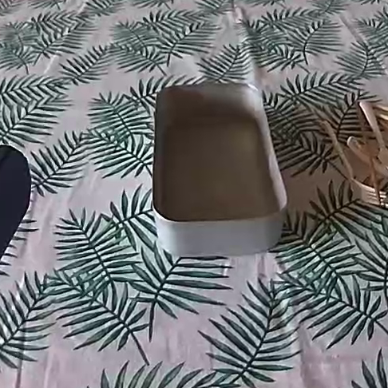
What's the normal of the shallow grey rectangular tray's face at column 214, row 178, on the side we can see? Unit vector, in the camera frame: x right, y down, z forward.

[-0.04, -0.67, -0.74]

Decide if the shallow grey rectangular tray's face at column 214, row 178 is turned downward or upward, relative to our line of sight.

up

